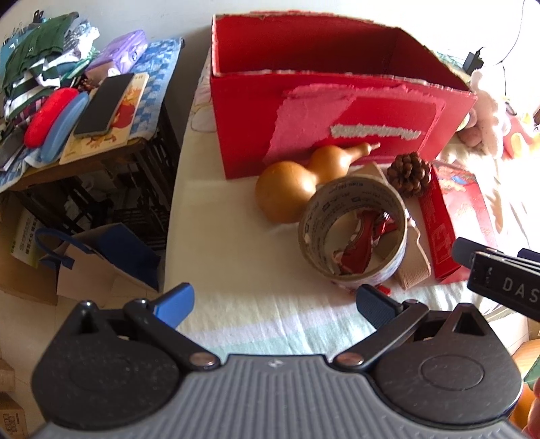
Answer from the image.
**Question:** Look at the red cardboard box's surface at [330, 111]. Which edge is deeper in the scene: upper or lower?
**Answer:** Lower.

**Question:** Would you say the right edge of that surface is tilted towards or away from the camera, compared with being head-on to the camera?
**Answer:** Away.

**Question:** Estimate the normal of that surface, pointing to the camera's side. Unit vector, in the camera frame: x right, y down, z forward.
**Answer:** (0.15, 0.89, -0.43)

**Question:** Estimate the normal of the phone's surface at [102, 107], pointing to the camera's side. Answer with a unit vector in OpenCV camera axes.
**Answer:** (0.11, -0.37, -0.92)

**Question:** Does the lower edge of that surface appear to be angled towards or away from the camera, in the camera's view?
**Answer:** Towards.

